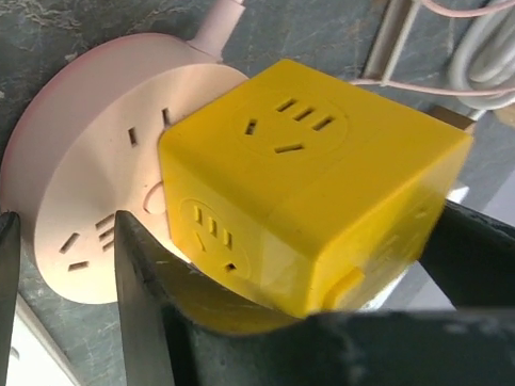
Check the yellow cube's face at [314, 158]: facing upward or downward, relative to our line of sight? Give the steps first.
Normal (right, down, forward): (0.03, -0.63, -0.77)
Result: Upward
